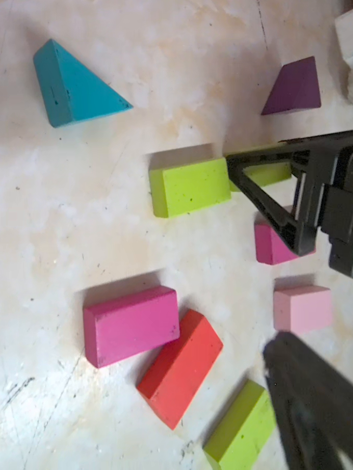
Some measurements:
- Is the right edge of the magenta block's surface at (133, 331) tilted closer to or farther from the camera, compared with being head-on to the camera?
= Farther.
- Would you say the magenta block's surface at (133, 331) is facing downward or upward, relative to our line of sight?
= Down.
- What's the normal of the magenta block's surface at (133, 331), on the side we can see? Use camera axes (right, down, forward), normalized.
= (0.66, 0.11, -0.74)
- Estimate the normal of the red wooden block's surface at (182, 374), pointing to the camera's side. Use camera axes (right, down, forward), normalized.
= (0.67, 0.11, -0.74)
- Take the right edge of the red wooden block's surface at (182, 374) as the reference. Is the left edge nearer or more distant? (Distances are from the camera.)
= Nearer.
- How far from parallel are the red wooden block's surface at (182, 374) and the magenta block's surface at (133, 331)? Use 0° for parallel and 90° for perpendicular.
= 0 degrees.
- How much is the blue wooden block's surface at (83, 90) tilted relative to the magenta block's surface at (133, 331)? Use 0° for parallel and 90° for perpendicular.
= 1 degree.
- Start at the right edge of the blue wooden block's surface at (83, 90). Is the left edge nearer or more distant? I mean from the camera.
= Nearer.
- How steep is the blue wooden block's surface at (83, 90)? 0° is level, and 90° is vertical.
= 0 degrees.
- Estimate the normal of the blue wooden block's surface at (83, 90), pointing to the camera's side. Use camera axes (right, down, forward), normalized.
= (0.66, 0.10, -0.74)
